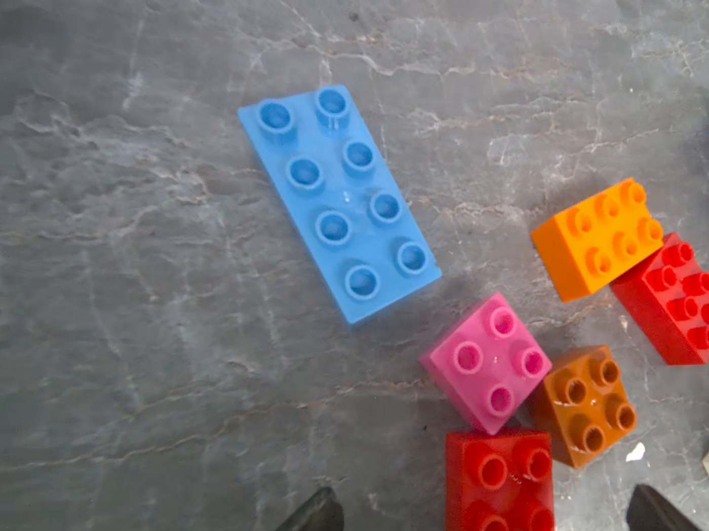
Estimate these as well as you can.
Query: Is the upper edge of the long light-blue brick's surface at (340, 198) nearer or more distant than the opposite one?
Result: More distant.
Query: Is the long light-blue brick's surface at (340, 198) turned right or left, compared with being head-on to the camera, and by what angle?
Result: 1 degree right.
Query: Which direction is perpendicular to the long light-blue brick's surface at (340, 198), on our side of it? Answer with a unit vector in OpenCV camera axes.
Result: x=0.03, y=-0.26, z=-0.96
